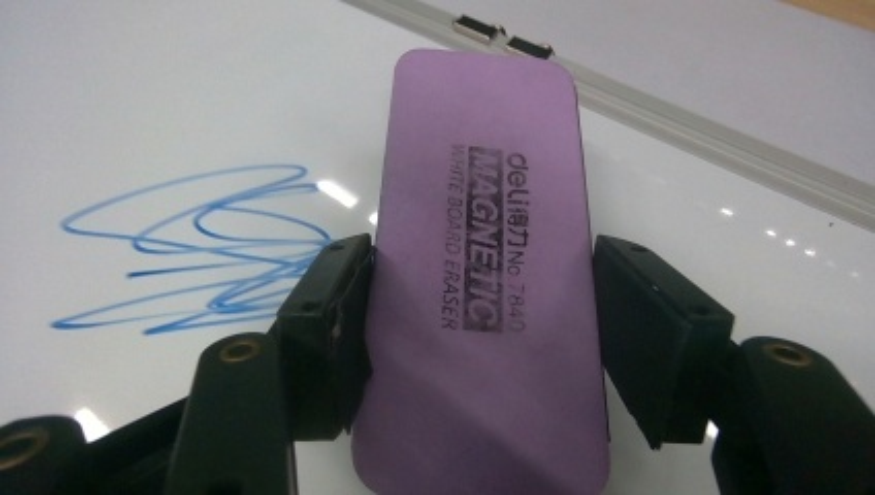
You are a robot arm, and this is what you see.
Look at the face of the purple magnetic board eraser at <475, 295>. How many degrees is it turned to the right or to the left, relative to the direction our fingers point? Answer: 0°
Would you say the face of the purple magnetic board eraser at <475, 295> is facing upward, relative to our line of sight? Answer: yes
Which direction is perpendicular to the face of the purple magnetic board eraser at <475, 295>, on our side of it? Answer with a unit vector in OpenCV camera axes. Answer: [0.00, -0.35, -0.94]
